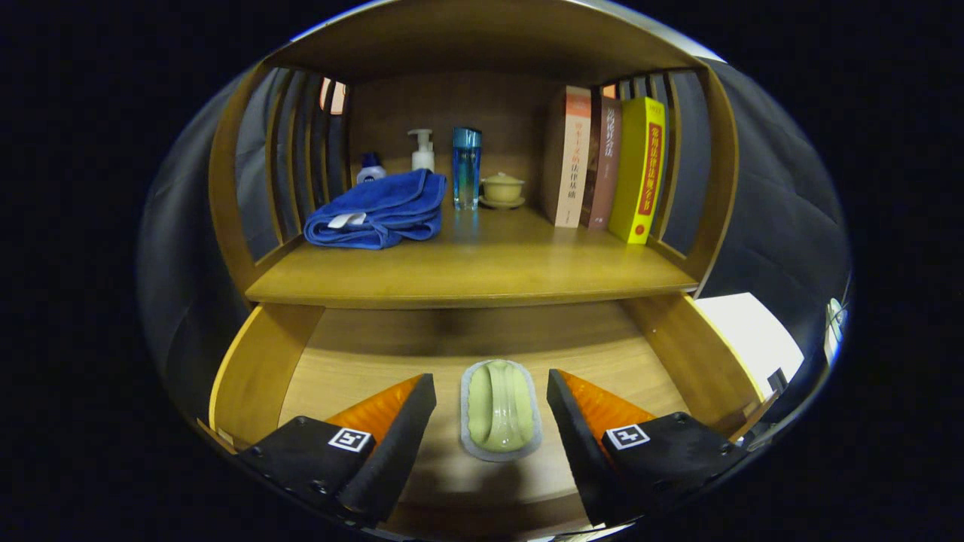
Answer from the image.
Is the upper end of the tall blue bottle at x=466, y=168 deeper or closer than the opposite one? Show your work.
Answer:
Ends: upper x=466, y=127; lower x=467, y=209
Axis, lower to upper (right, down, forward): [0.00, -0.81, -0.59]
Result: Closer
